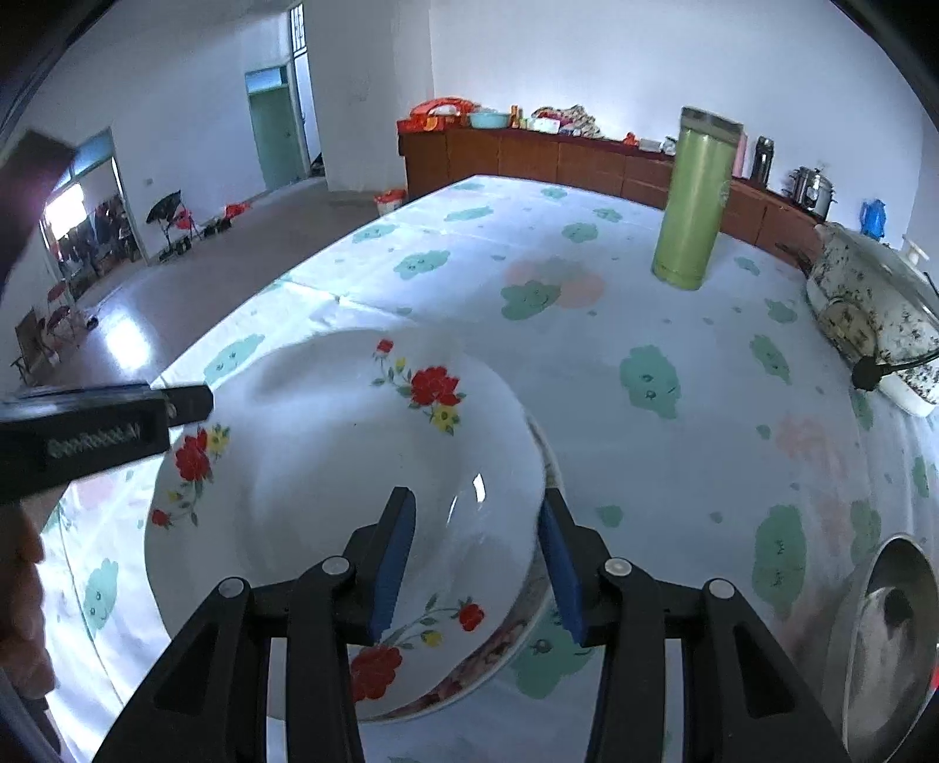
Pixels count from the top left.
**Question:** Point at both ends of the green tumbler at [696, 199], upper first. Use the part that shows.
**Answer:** [710, 112] and [674, 286]

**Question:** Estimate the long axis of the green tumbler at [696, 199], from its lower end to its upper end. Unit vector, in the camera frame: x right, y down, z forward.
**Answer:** (-0.04, -0.71, -0.70)

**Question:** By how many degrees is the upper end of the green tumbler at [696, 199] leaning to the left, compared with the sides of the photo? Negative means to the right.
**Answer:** -12

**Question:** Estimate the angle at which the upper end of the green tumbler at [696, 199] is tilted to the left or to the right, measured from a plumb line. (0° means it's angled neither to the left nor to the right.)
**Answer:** 1° left

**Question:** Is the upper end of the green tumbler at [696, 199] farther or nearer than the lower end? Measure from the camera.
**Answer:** nearer

